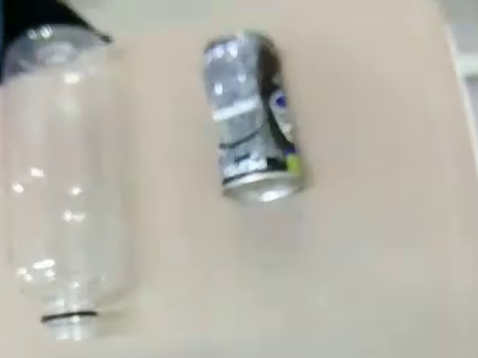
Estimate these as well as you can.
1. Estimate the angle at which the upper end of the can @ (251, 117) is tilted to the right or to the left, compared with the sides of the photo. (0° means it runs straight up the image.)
11° to the left
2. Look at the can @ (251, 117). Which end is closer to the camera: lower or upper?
the lower end
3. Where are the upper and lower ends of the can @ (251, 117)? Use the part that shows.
(233, 34) and (267, 201)
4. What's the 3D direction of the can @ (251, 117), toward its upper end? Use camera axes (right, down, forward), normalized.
[-0.17, -0.93, 0.34]
